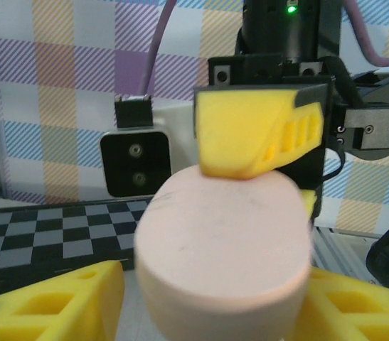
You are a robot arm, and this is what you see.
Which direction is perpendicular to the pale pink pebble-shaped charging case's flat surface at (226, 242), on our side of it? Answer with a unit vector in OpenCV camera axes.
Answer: (0.05, -0.84, -0.54)
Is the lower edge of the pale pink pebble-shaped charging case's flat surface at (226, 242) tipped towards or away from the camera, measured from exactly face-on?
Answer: Towards.
